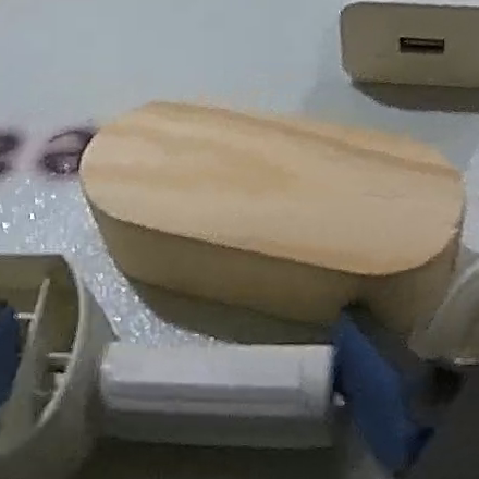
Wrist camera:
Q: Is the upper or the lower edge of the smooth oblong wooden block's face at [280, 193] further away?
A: The upper edge
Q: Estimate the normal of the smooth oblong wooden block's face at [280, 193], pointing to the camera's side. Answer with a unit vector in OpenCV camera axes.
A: x=-0.12, y=-0.62, z=-0.78
